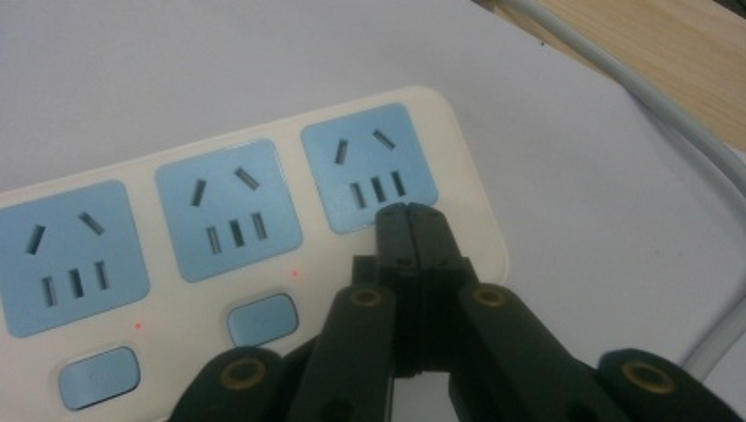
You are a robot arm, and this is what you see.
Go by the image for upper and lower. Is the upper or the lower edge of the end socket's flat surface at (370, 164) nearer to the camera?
Lower.

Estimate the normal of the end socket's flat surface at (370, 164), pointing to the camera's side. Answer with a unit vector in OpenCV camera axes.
x=0.13, y=-0.19, z=-0.97

